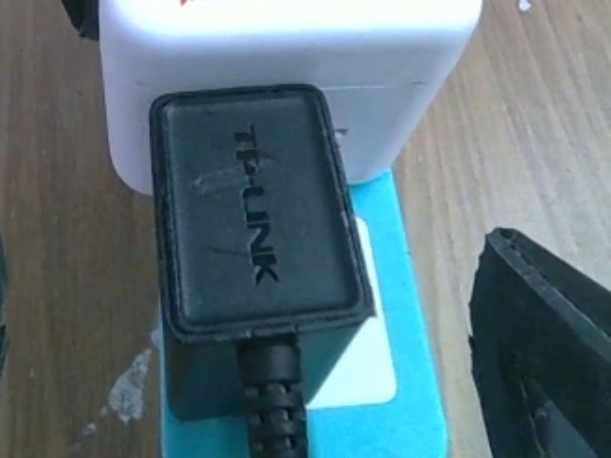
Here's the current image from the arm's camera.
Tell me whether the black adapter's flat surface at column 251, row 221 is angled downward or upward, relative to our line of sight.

upward

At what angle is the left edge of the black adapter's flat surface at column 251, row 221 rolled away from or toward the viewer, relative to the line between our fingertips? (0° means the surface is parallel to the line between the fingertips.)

3 degrees toward the viewer

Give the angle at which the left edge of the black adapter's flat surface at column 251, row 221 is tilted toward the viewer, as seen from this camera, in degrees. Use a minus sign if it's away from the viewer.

3

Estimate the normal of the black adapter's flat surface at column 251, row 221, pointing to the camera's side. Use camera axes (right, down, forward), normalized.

x=0.12, y=-0.36, z=-0.92

